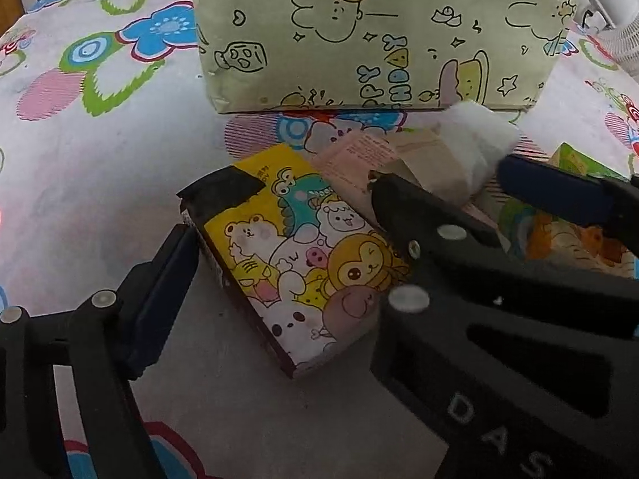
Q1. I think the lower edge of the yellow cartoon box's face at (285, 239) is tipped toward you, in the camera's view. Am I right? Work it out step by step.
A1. Normal (right, down, forward): x=0.06, y=-0.45, z=-0.89
Result: Yes.

